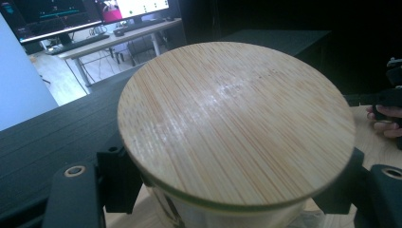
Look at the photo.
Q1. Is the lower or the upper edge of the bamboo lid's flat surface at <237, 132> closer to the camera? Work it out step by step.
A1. Normal (right, down, forward): [-0.02, -0.70, -0.71]
Result: Lower

